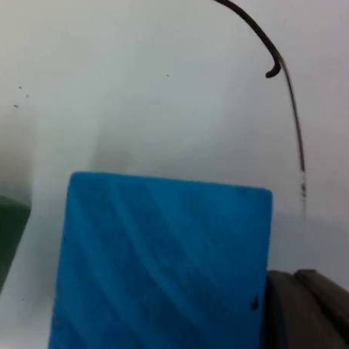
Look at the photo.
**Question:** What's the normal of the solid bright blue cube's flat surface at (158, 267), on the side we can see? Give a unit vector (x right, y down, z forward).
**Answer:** (0.02, -0.16, -0.99)

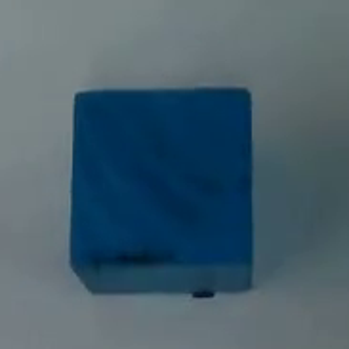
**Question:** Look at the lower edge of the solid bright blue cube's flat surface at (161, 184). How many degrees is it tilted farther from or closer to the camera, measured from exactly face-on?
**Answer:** Closer by 15°

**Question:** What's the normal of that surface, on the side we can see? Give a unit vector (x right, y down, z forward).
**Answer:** (-0.07, -0.27, -0.96)

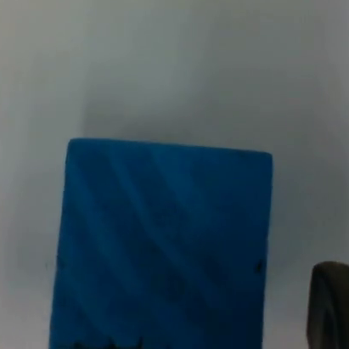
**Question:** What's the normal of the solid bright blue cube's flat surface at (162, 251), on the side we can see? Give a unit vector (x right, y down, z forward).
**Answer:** (0.07, -0.07, -1.00)

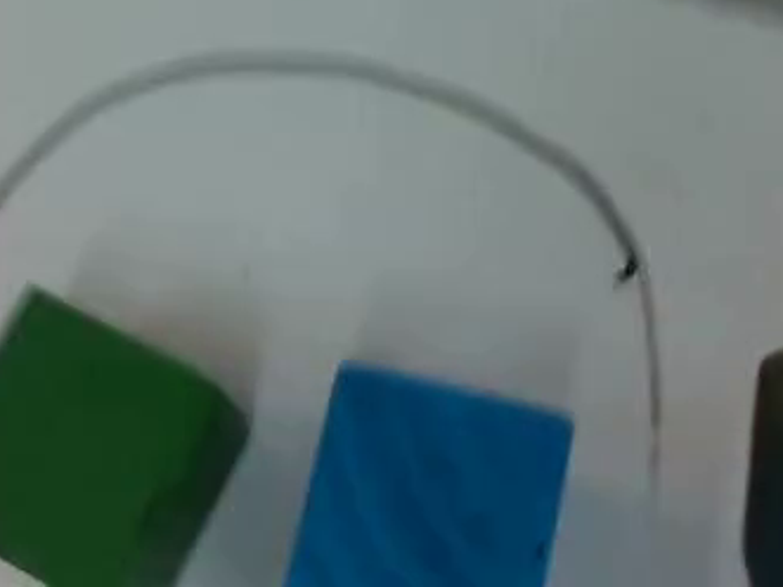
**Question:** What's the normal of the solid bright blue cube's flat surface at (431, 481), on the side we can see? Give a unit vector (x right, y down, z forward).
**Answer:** (-0.01, -0.21, -0.98)

